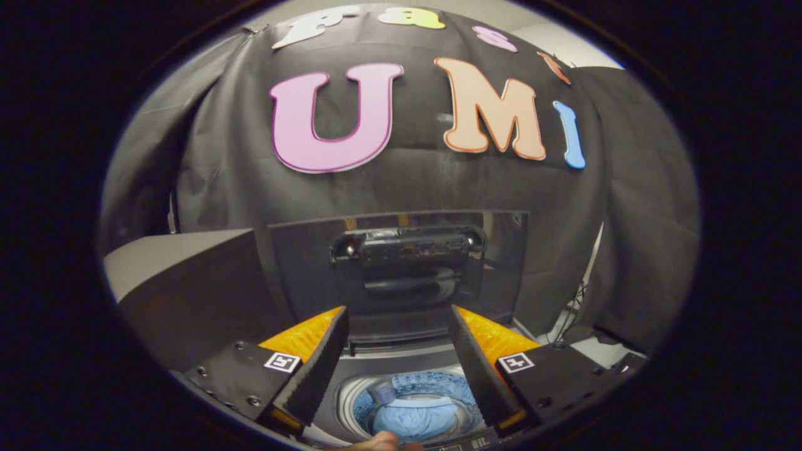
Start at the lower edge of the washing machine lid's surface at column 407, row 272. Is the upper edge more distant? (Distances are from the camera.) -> No
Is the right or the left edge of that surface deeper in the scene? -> Right
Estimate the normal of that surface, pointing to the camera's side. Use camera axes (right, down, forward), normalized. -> x=0.10, y=0.17, z=-0.98
